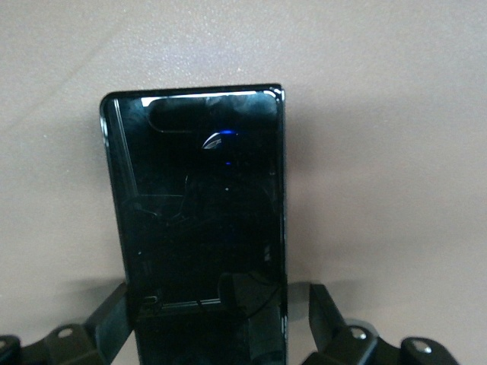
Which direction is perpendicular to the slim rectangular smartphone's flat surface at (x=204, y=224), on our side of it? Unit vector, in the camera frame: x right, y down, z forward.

x=0.04, y=0.25, z=-0.97

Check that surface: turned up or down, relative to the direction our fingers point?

Down.

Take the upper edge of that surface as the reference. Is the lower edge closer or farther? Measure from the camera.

Farther.

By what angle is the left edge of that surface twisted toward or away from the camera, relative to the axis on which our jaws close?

Toward by 2°.

